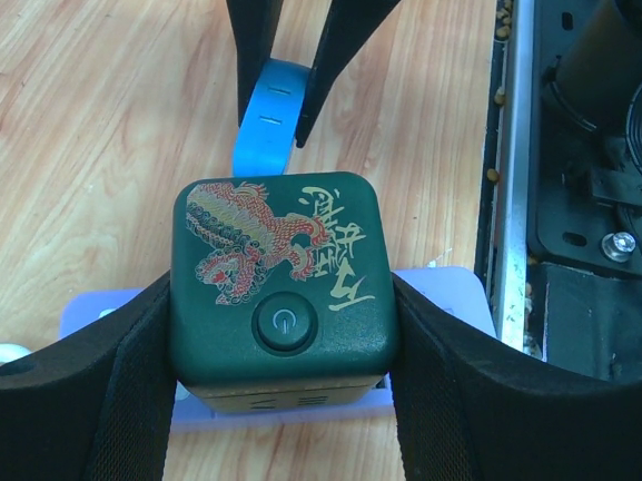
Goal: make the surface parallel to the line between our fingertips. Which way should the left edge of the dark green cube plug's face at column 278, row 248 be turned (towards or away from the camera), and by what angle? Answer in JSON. {"turn": "away", "degrees": 1}
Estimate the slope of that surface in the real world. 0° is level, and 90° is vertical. 2°.
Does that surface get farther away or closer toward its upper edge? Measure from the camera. Farther away.
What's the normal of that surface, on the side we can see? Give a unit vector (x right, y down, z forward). (0.08, -0.38, -0.92)
